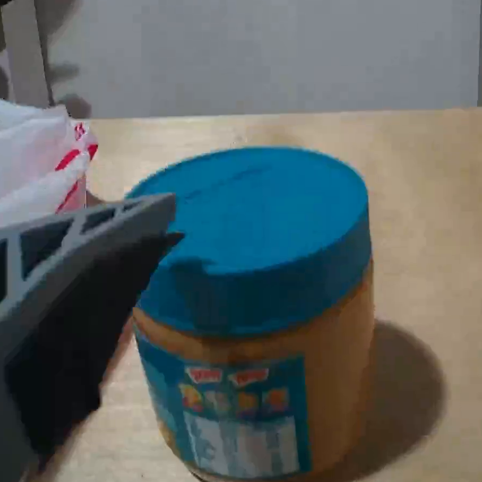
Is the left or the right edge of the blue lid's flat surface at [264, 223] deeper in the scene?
the left edge
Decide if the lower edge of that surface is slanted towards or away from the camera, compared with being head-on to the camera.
towards the camera
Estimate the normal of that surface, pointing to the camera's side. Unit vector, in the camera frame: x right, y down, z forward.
[-0.10, -0.82, -0.56]
